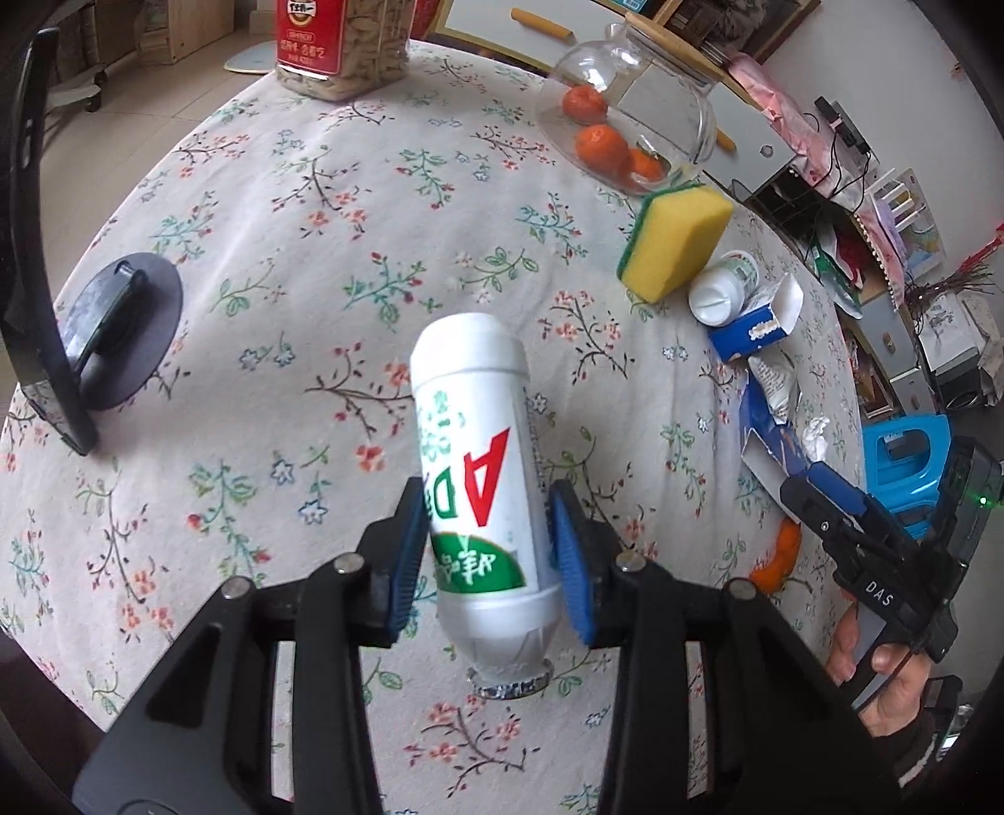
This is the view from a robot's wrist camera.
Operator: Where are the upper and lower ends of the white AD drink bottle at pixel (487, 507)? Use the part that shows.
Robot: (463, 313) and (513, 697)
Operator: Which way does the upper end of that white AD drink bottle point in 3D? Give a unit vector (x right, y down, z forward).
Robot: x=-0.14, y=-0.95, z=0.29
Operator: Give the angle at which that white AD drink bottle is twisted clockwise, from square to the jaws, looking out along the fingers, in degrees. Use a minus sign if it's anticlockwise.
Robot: -9
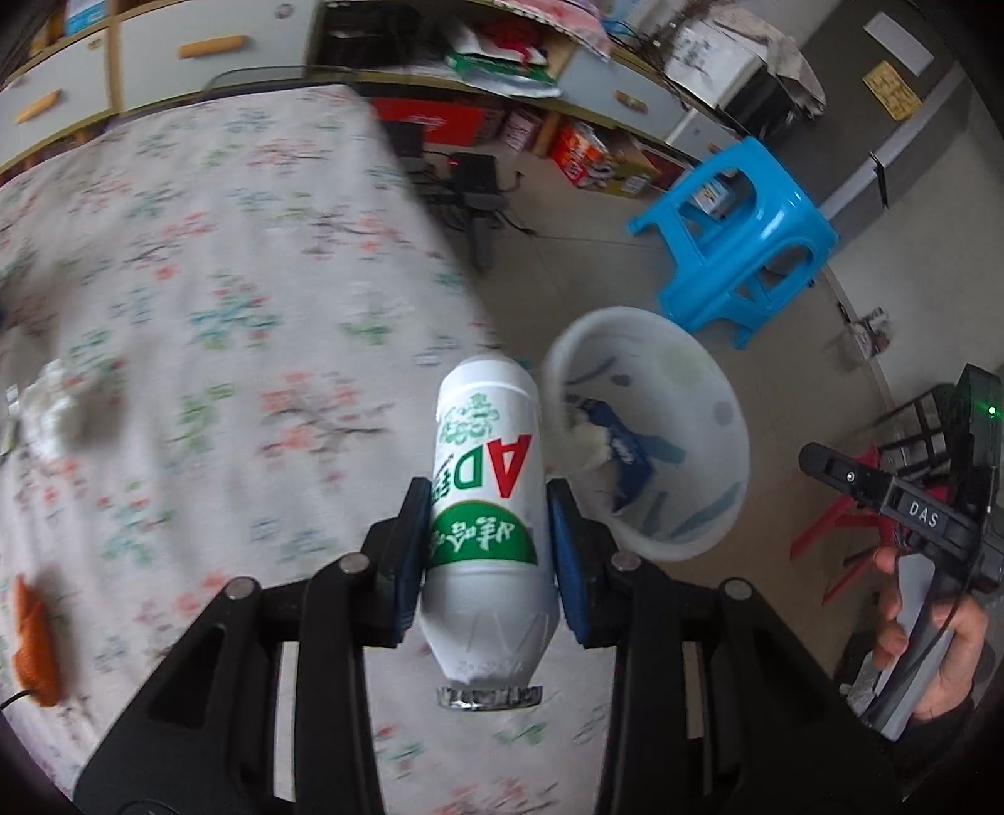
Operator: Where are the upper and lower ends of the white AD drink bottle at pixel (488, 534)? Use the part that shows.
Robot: (490, 354) and (486, 710)
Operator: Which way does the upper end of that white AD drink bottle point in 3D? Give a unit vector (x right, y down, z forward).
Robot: x=-0.01, y=-0.85, z=0.53
